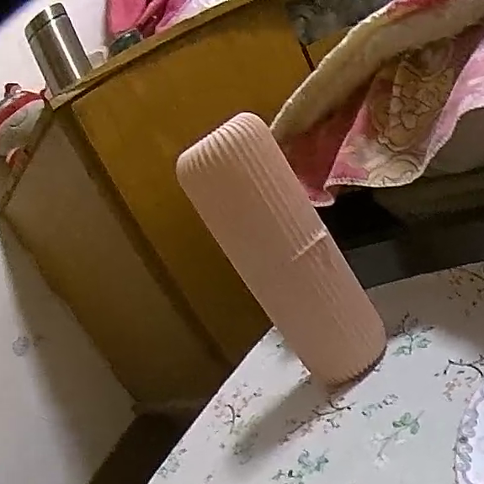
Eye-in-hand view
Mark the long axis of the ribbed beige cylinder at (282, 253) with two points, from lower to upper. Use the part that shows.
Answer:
(360, 376) and (211, 130)
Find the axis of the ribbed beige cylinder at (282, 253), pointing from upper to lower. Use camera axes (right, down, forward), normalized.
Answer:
(0.55, 0.81, 0.18)
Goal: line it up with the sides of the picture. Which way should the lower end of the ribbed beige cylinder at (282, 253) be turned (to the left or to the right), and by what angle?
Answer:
turn it left by 31°
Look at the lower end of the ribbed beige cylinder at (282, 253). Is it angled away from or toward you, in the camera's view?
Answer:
away
